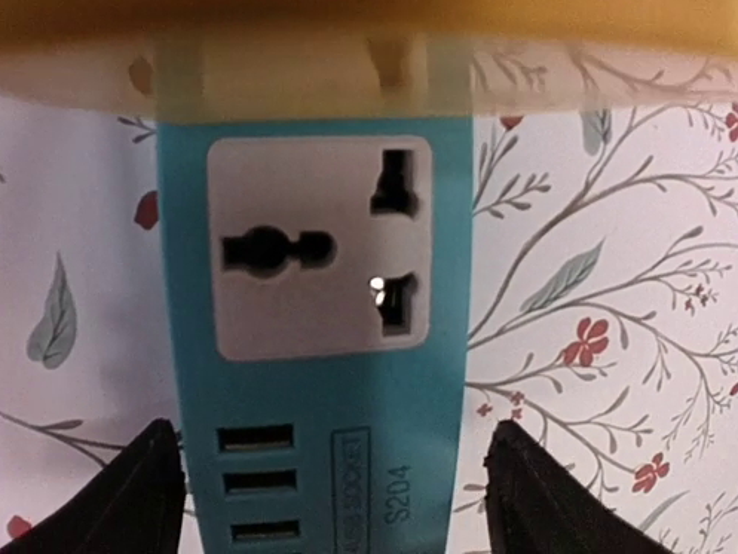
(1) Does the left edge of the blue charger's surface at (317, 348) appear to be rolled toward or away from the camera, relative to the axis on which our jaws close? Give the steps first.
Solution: Normal (right, down, forward): [0.25, 0.24, -0.94]
Line between the fingertips: [1.00, 0.00, 0.07]
Result: Toward.
